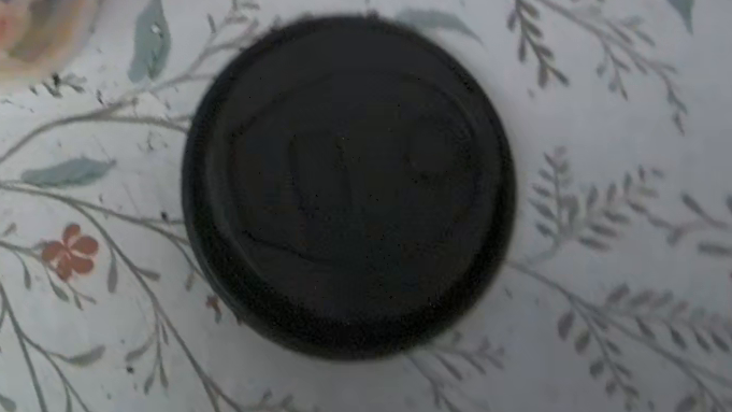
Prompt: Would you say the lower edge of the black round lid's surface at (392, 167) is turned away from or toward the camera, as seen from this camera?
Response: toward the camera

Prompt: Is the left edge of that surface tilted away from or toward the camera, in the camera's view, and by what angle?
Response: 12 degrees toward the camera

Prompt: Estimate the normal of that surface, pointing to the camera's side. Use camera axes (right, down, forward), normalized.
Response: x=0.16, y=-0.18, z=-0.97

